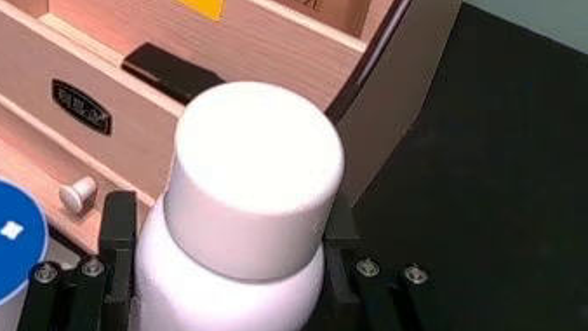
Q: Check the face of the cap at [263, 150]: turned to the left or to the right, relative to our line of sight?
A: to the right
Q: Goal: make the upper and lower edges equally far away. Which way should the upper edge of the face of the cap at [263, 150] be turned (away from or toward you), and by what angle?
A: turn it 43° toward me
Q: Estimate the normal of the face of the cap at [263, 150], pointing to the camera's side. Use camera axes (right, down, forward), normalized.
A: [0.20, -0.66, -0.72]
